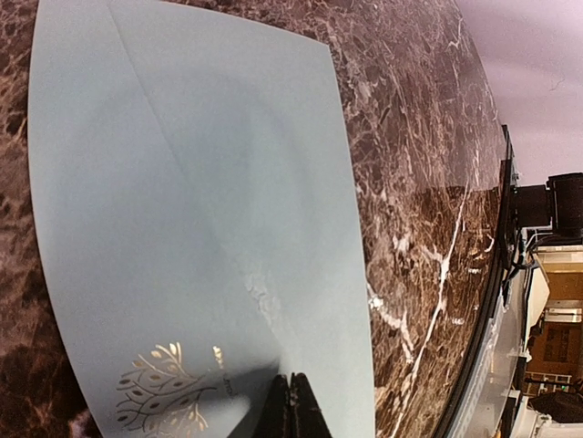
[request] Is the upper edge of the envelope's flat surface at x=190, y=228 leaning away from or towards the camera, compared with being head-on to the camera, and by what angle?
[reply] 2 degrees away
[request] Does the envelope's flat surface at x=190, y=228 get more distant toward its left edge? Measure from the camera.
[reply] no
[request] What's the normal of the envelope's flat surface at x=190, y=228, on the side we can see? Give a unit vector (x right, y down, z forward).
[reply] [0.67, -0.06, -0.74]
